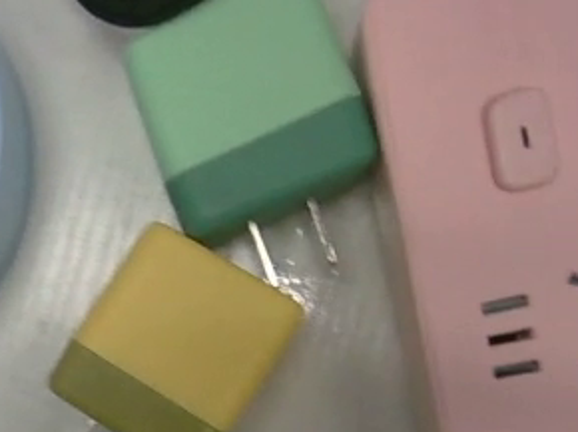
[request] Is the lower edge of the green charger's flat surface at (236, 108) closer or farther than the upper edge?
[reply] closer
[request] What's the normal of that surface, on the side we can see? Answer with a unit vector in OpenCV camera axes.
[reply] [0.04, -0.19, -0.98]
